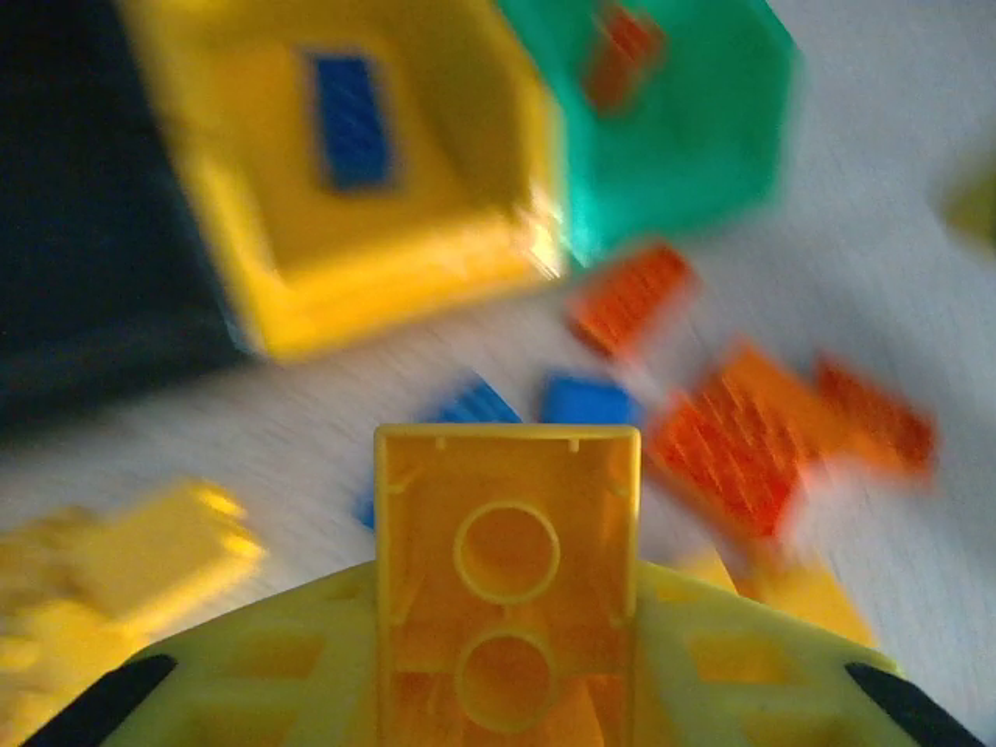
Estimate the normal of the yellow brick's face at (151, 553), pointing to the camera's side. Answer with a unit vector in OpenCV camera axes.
[0.20, -0.34, -0.92]
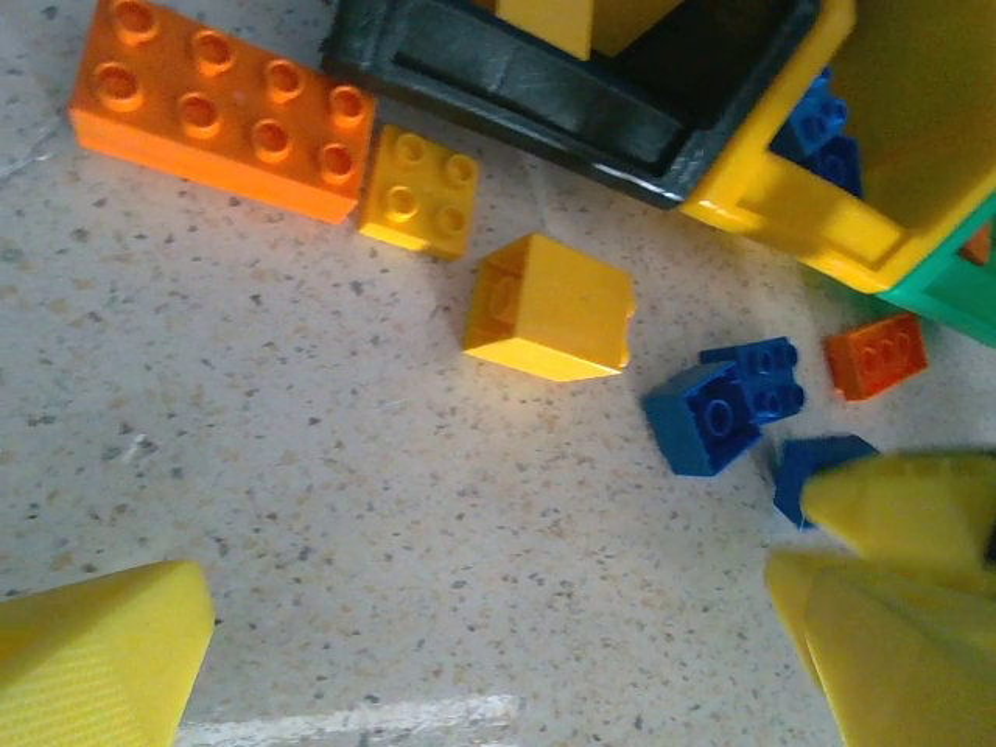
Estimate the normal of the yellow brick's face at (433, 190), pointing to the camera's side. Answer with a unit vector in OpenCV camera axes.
[0.50, -0.05, -0.87]
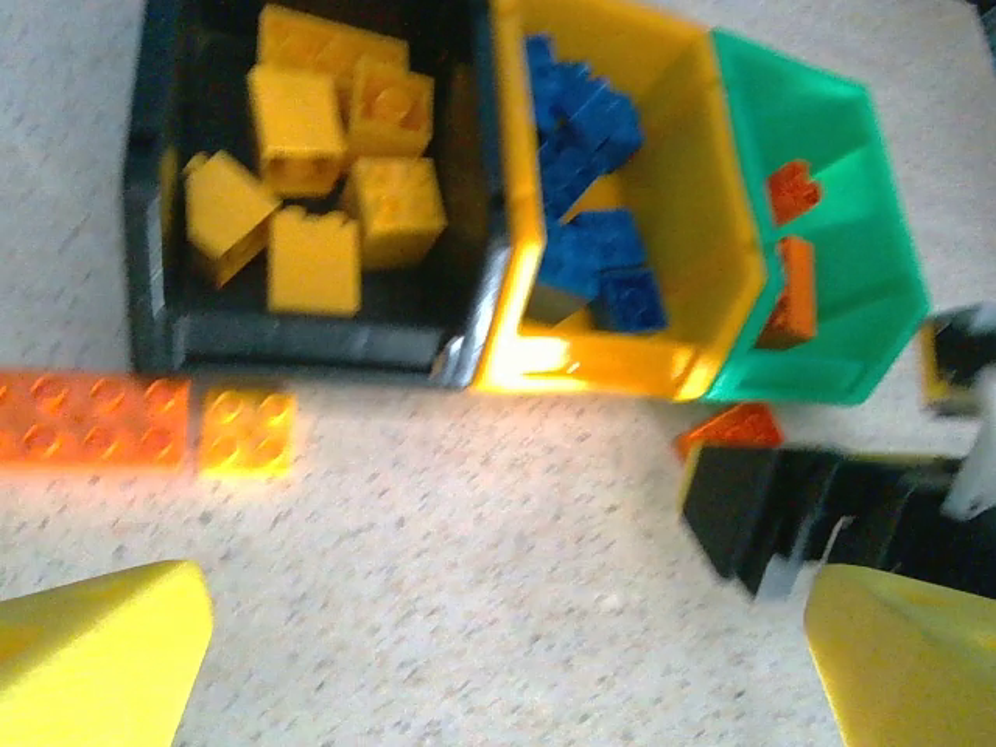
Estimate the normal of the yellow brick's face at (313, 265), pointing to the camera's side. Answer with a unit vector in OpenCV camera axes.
[0.40, -0.27, -0.87]
